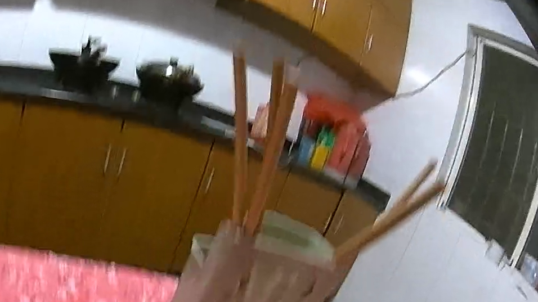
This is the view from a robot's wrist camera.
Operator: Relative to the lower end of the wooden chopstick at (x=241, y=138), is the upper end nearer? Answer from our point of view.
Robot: yes
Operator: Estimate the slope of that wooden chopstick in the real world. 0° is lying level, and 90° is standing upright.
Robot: 66°
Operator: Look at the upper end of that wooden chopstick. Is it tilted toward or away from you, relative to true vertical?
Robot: toward
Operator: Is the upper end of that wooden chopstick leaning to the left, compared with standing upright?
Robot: yes
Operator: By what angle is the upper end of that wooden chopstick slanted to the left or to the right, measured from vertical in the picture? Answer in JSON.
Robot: {"direction": "right", "degrees": 1}
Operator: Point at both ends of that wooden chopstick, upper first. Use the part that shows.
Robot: (x=238, y=52) and (x=236, y=225)
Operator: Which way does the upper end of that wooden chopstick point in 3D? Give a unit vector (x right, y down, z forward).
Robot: (0.11, -0.94, -0.33)
